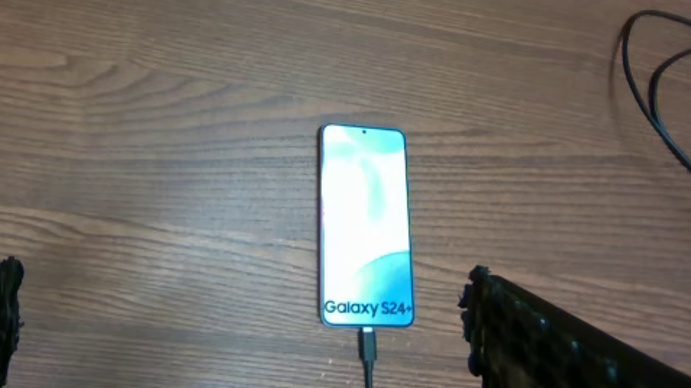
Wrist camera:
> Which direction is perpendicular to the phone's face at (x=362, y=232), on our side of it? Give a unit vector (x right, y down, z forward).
x=0.35, y=-0.14, z=-0.93
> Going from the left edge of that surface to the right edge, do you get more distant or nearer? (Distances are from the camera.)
more distant
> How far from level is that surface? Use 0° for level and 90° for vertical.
1 degree
